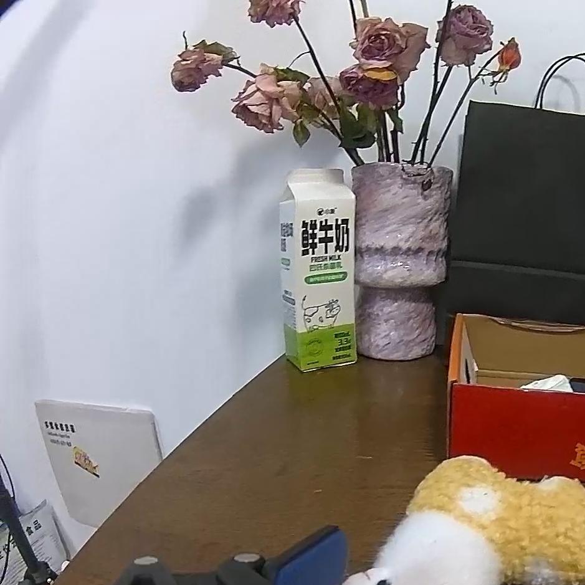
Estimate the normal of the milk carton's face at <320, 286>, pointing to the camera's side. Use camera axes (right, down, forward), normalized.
[0.27, 0.13, -0.96]

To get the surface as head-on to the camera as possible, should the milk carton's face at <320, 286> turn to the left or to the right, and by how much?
Turn it 19° to the left.

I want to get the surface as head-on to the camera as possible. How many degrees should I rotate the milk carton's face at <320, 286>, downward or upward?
Turn it 7° upward.

